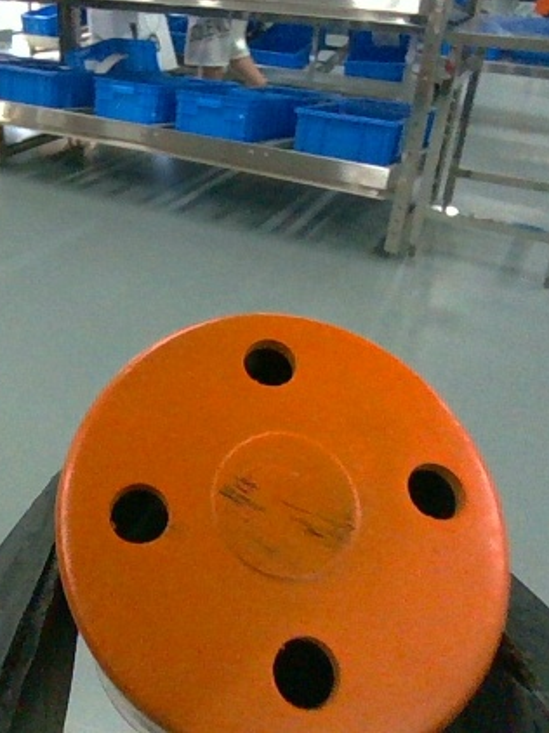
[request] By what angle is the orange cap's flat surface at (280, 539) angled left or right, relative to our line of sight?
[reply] 9 deg right
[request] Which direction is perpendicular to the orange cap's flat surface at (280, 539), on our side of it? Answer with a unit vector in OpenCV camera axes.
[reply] x=0.15, y=-0.31, z=-0.94
